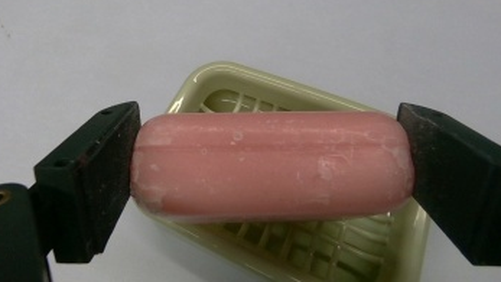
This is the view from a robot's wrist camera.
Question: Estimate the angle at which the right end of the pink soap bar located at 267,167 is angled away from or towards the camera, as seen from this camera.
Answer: 5° away

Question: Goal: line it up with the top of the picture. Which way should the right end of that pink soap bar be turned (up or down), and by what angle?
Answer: Turn it 1° down

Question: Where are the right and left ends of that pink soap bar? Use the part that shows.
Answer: 413,165 and 131,168

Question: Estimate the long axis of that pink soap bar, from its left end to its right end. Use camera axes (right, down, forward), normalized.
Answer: x=1.00, y=-0.01, z=0.02

